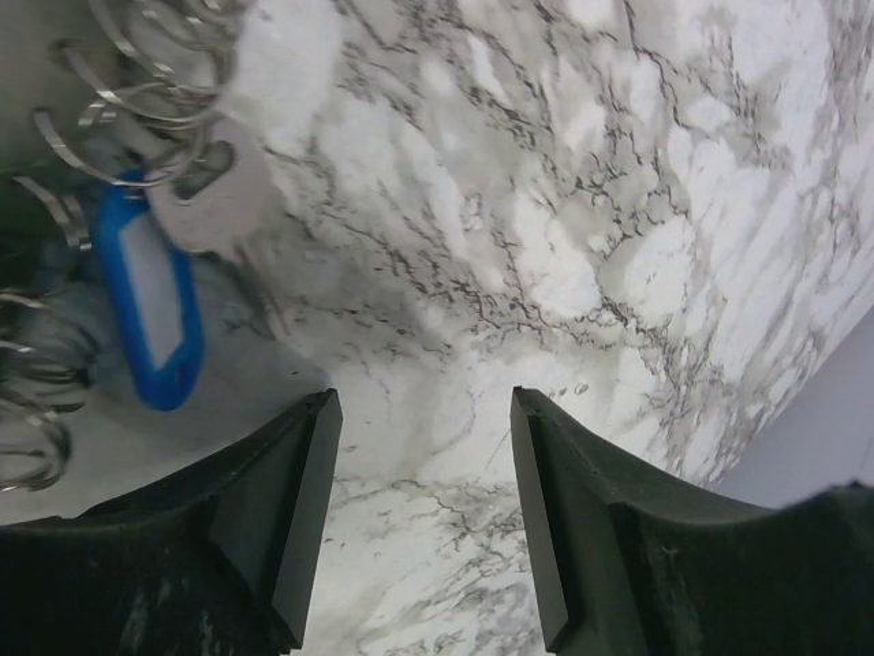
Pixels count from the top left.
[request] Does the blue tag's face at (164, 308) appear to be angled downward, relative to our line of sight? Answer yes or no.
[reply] yes
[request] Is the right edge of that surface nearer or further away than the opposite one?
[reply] further away
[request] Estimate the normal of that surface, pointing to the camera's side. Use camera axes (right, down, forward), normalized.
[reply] [0.99, 0.09, -0.05]
